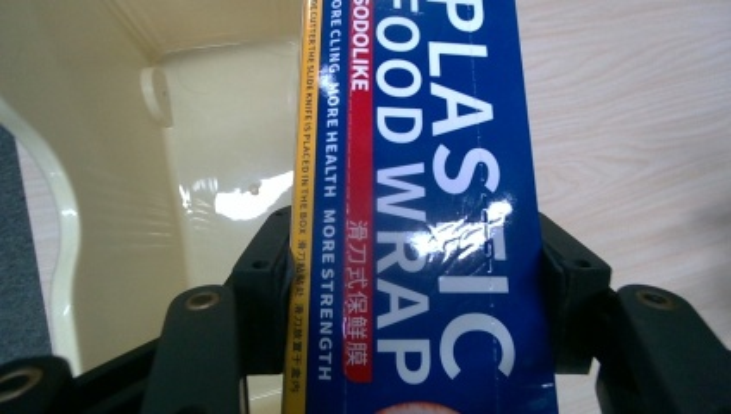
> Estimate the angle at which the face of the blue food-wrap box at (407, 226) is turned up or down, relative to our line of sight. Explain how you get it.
Normal (right, down, forward): [0.04, -0.27, -0.96]
Result: 13° up
